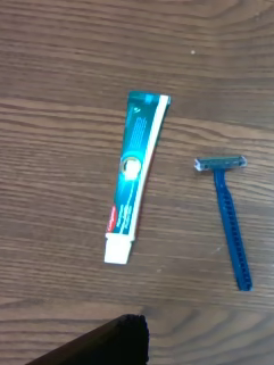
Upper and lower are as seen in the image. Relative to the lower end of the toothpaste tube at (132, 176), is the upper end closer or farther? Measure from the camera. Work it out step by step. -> Ends: upper (151, 91); lower (113, 263)
Axis, lower to upper (right, down, forward): x=0.20, y=-0.96, z=0.21
Result: Farther.
